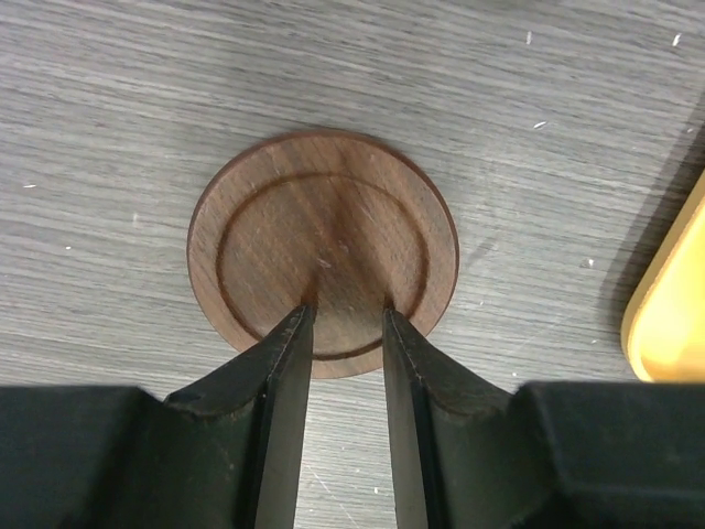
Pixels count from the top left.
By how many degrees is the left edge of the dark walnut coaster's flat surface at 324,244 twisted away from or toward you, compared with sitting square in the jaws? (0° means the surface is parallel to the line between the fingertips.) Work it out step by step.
Normal (right, down, forward): x=0.03, y=0.43, z=-0.90
Line between the fingertips: x=1.00, y=0.01, z=0.01
Result: toward by 2°
